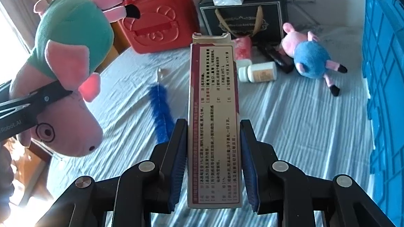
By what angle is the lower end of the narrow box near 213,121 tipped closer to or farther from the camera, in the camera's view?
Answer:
Closer by 21 degrees
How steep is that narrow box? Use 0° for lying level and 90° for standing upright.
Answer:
15 degrees
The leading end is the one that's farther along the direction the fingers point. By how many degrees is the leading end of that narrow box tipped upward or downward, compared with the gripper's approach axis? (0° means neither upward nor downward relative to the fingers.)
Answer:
Up by 44 degrees
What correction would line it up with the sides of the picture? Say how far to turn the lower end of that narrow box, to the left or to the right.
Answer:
Turn it left by 1 degree
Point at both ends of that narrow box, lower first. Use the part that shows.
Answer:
215,208 and 212,34
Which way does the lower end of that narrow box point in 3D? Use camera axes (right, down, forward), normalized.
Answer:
x=-0.01, y=0.94, z=-0.33
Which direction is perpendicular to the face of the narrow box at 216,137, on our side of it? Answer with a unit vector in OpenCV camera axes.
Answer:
x=-0.03, y=-0.34, z=-0.94
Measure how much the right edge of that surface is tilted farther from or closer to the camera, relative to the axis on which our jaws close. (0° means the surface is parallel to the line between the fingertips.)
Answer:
Farther by 1 degree
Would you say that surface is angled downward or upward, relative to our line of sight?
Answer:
Up
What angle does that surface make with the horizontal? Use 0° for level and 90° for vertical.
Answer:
23 degrees
